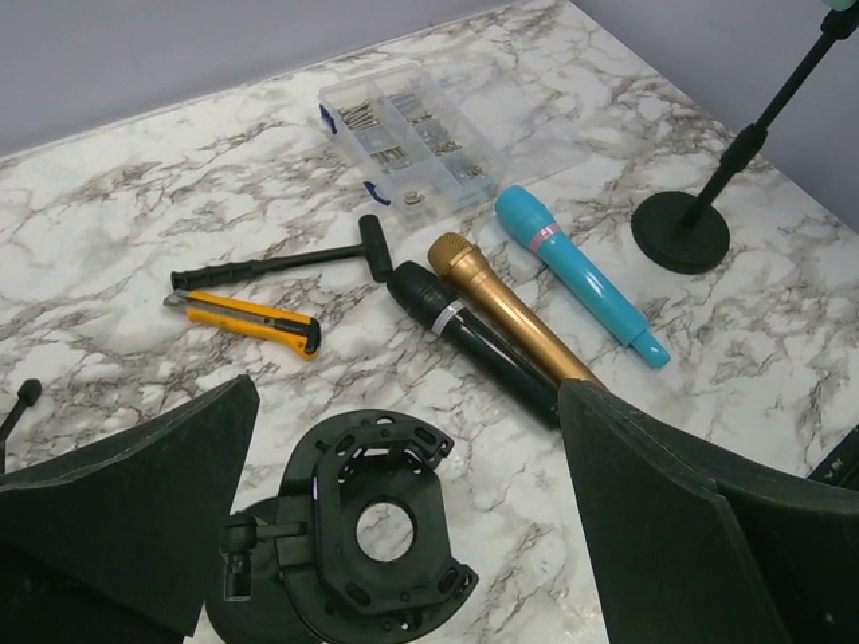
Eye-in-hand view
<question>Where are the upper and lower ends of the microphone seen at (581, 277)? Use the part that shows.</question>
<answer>(501, 193) and (663, 365)</answer>
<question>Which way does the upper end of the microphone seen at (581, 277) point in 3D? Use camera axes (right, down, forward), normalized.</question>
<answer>x=-0.61, y=-0.75, z=0.27</answer>
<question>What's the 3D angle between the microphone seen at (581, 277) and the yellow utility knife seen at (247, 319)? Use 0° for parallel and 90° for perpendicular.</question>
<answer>38°</answer>
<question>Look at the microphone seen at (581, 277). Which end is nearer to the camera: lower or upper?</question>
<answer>the lower end</answer>
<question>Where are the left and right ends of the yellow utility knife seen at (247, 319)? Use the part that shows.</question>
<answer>(165, 298) and (322, 338)</answer>
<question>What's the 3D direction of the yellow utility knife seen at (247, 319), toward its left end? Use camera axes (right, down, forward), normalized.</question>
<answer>x=-0.97, y=-0.24, z=0.03</answer>
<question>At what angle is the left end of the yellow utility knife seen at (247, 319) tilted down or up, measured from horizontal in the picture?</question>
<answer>14° up</answer>
